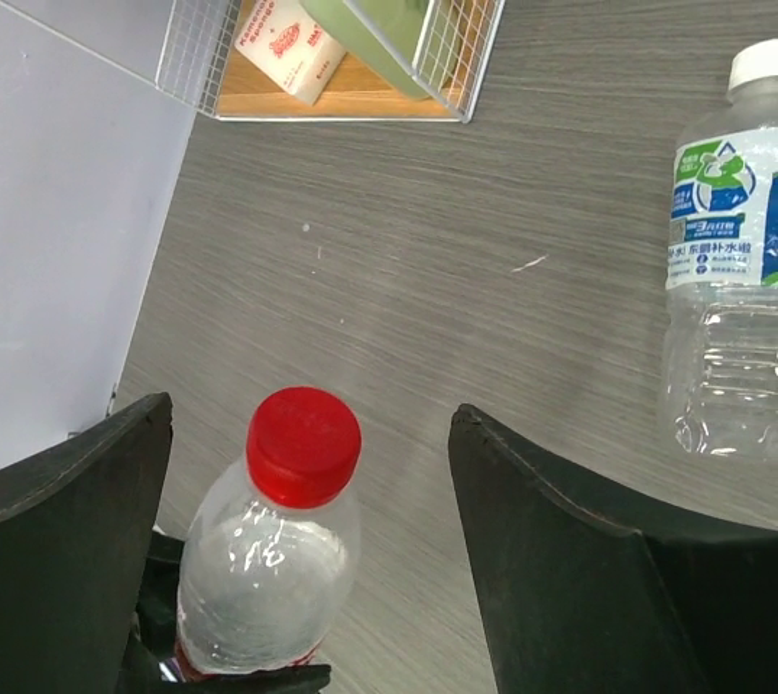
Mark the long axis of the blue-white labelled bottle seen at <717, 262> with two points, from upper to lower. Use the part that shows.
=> <726, 50> and <709, 456>
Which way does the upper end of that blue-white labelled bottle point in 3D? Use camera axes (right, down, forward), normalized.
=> [0.05, -1.00, 0.03]
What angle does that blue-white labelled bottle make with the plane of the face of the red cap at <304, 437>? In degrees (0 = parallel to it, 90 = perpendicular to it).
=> 37°
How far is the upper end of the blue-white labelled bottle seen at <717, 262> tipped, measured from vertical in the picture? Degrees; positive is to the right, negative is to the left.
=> 2
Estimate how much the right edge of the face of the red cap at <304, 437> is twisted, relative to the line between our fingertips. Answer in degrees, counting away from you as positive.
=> 7
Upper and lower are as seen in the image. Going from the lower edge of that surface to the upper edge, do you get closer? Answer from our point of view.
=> No
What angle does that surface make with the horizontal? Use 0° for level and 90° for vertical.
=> 55°
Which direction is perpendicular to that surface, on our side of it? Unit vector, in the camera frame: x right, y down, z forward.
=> [0.22, -0.61, -0.76]
